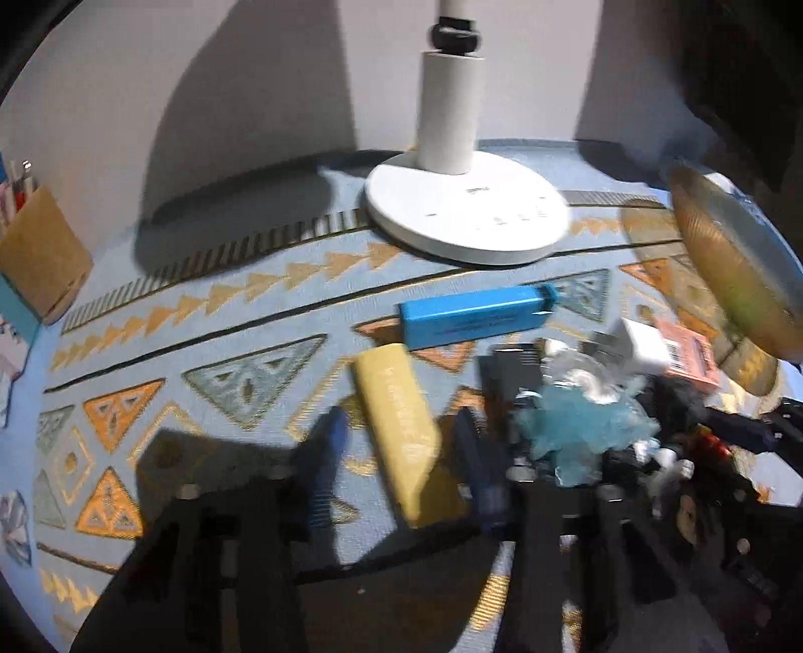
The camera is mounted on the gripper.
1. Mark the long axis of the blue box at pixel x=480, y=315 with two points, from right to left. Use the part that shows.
x=558, y=301 and x=401, y=330
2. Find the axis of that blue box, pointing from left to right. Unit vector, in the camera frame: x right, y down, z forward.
x=0.98, y=-0.18, z=0.11
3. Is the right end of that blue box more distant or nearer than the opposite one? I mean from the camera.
More distant
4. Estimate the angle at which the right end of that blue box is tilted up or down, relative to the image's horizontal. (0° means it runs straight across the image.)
Up by 10°
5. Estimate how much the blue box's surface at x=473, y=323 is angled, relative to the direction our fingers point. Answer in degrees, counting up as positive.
-35
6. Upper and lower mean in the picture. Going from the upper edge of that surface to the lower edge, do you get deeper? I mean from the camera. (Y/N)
Y
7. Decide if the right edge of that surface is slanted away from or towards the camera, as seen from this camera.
Away
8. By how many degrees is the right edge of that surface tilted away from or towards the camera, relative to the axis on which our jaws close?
Away by 11°
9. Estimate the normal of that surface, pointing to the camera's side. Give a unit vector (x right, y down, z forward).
x=0.20, y=0.74, z=-0.65
